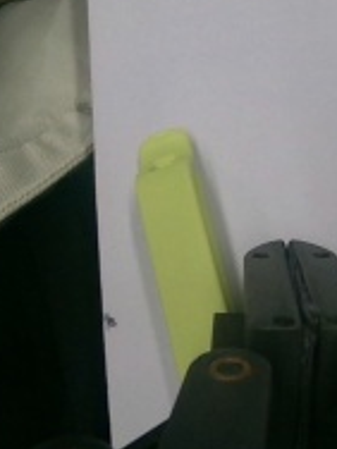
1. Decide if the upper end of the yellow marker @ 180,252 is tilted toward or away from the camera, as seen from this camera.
away from the camera
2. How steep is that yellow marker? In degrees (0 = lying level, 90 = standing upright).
2°
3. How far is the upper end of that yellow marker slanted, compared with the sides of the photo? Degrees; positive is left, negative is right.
11
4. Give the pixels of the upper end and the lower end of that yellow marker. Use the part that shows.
157,131 and 203,372
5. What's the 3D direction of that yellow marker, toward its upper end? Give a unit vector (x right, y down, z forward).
x=-0.17, y=-0.93, z=0.34
